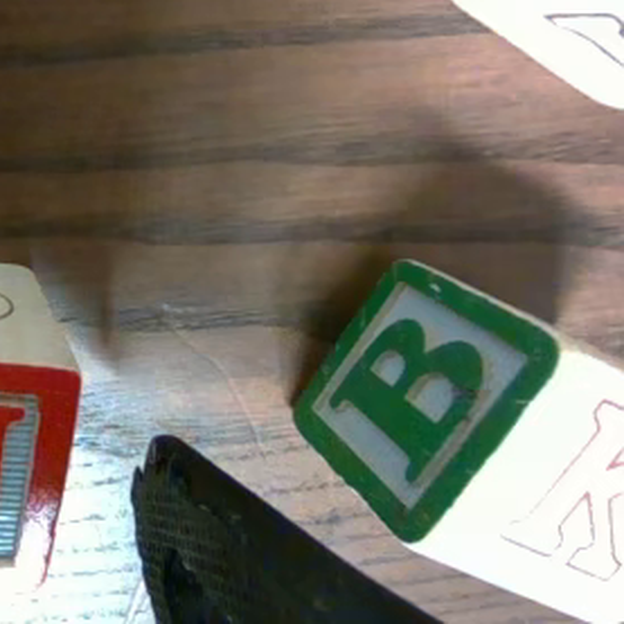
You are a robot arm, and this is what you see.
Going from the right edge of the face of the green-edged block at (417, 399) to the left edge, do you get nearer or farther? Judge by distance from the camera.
Farther.
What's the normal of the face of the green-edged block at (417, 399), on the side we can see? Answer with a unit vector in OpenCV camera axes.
[-0.72, -0.35, -0.60]
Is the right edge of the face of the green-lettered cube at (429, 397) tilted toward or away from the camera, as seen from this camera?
Toward the camera.
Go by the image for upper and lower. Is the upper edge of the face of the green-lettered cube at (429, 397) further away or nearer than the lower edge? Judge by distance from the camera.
Further away.
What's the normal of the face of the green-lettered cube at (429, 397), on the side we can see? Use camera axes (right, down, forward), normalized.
[-0.72, -0.35, -0.60]
